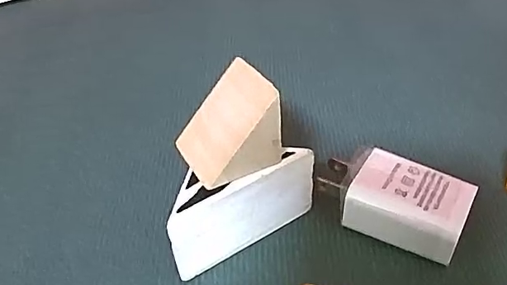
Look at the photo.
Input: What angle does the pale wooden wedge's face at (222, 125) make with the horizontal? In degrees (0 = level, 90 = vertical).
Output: 44 degrees.
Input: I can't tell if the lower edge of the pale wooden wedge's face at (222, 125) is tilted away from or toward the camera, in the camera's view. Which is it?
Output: Toward the camera.
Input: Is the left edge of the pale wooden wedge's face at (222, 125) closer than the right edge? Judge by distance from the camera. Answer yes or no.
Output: No.
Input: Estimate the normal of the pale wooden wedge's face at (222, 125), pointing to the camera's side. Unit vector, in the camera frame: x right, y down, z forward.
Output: [-0.61, -0.29, -0.74]
